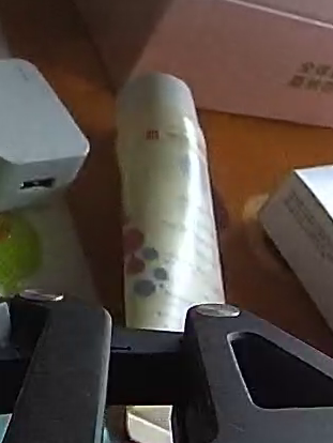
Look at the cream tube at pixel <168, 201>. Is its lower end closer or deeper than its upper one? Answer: Closer.
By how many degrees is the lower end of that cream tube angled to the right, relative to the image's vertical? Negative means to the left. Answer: 5
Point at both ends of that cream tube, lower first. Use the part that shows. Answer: <177, 331> and <153, 72>
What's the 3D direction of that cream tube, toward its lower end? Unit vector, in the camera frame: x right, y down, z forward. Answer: [0.08, 0.80, -0.59]
